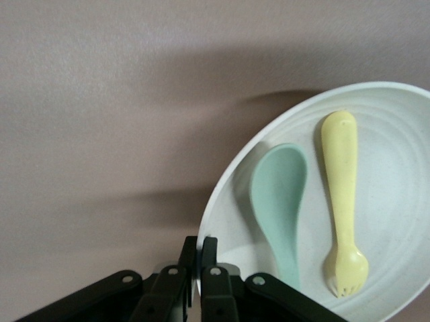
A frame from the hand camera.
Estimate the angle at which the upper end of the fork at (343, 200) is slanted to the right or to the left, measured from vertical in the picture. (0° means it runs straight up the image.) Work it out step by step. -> Ends: upper (336, 111); lower (351, 298)
Result: To the left by 5°.
